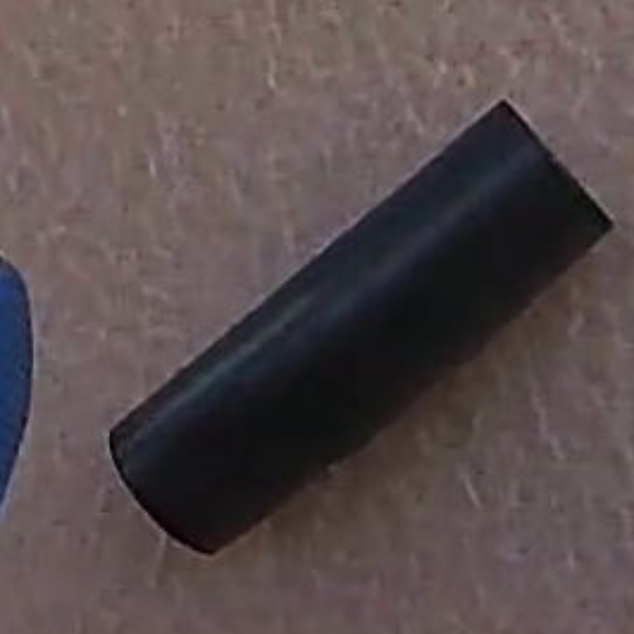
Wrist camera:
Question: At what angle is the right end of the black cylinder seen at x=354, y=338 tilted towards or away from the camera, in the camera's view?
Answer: Towards the camera by 10 degrees

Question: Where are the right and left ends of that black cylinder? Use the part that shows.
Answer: x=554, y=155 and x=150, y=515

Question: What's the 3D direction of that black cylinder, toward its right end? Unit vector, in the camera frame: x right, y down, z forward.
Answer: (0.73, -0.66, -0.17)

